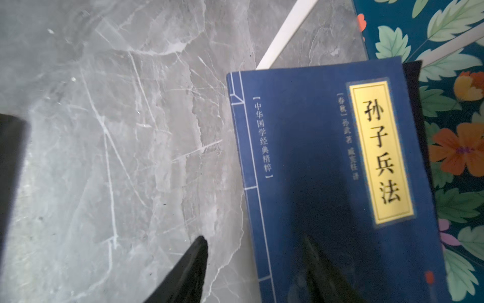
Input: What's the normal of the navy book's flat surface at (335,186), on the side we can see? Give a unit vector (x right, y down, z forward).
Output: [0.12, -0.07, -0.99]
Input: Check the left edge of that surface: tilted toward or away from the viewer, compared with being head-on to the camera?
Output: Toward.
